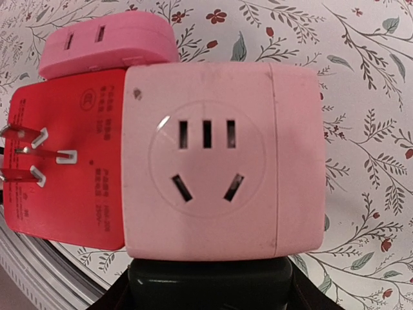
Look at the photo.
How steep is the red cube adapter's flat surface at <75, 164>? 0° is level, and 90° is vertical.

12°.

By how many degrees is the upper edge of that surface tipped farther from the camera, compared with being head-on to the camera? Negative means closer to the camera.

4

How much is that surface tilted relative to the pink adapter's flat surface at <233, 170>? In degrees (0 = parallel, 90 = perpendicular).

2°.

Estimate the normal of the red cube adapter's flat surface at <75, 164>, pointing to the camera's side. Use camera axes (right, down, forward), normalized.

[-0.01, -0.10, -1.00]

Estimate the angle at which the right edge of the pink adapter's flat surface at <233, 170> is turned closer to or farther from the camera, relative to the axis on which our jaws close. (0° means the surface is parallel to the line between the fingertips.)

0°.

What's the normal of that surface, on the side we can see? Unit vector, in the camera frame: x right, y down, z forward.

[-0.01, -0.06, -1.00]

